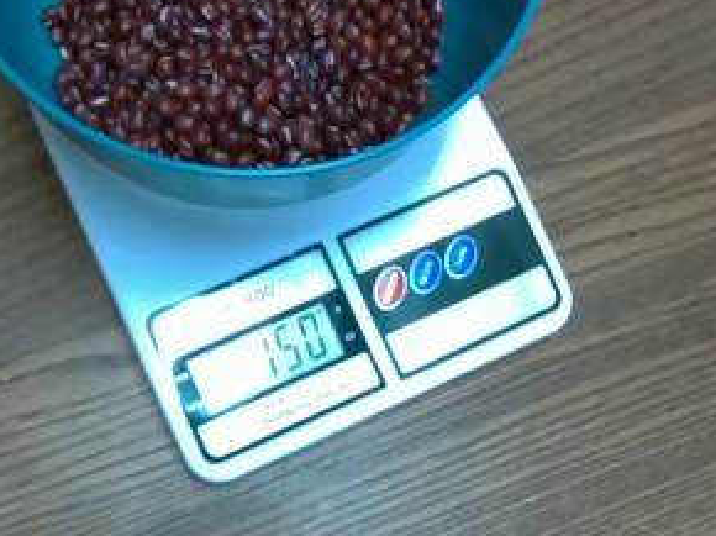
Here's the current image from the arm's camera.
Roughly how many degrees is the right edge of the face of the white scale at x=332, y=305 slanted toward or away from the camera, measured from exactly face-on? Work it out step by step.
Normal (right, down, forward): x=0.20, y=-0.22, z=-0.95
Result: 10° away.
